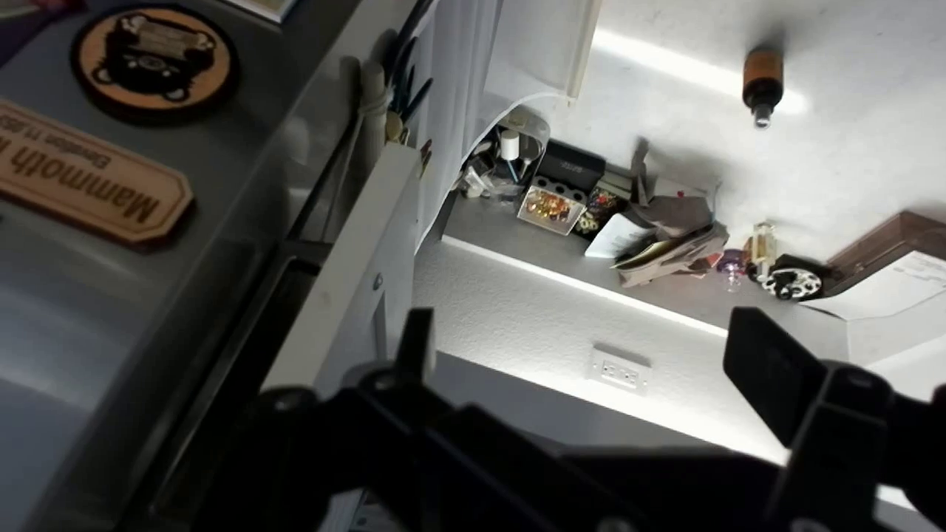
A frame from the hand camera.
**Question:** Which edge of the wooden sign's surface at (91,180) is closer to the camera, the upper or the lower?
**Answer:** Lower

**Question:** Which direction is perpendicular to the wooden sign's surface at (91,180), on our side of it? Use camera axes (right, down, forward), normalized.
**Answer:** x=0.26, y=-0.41, z=-0.88

